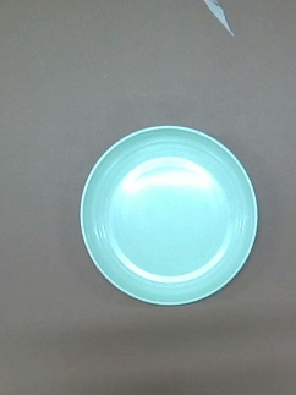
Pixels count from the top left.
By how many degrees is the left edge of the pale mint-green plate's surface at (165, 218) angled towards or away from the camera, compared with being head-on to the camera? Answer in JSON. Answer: {"direction": "away", "degrees": 1}
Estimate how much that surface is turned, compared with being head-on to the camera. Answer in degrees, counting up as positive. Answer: 0
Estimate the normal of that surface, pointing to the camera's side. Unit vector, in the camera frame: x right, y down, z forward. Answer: [-0.06, -0.05, -1.00]
